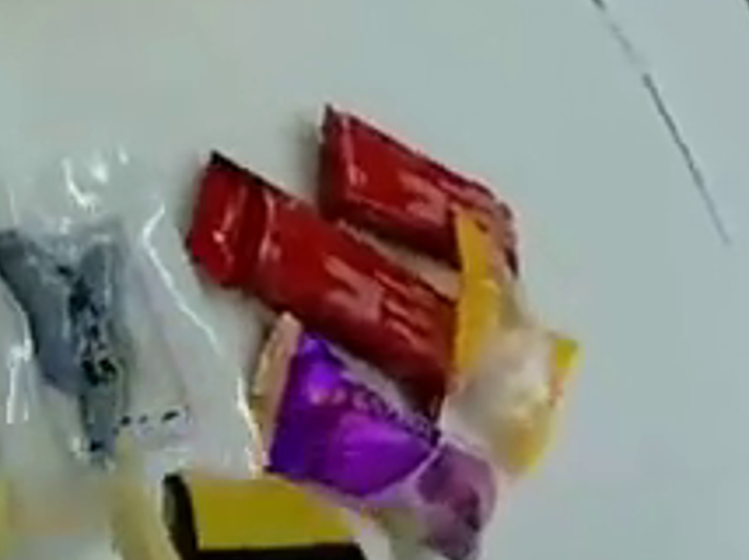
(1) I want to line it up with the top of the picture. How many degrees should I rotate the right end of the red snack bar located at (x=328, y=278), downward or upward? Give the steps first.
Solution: Ends: right (x=467, y=356); left (x=187, y=200)
Result: turn it up by 29°
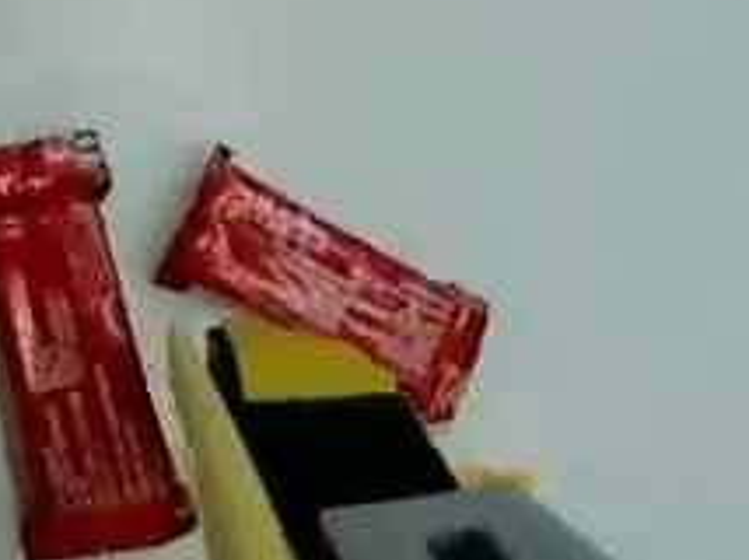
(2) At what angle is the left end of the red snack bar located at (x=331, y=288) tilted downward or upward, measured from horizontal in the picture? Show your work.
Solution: Ends: left (x=180, y=207); right (x=483, y=363)
Result: up by 27°
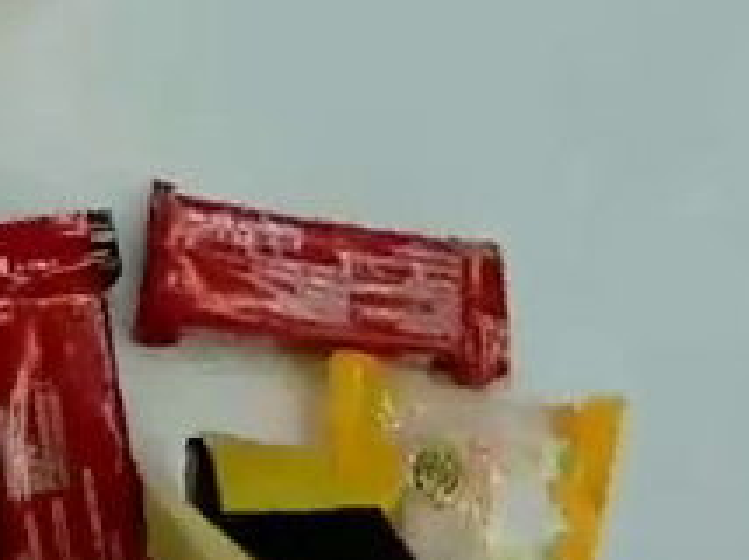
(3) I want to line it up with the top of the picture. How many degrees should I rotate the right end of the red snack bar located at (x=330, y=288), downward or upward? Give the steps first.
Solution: Ends: right (x=520, y=312); left (x=140, y=257)
Result: turn it up by 8°
